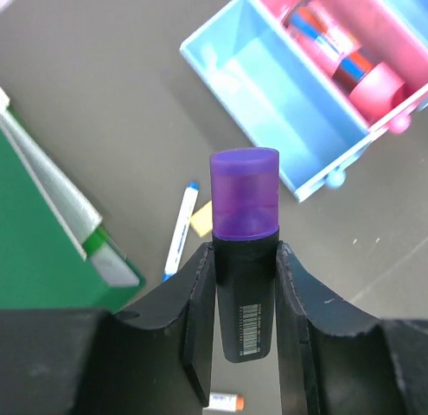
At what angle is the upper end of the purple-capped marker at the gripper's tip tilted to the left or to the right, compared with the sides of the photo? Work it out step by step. Ends: upper (244, 148); lower (247, 361)
Result: left by 1°
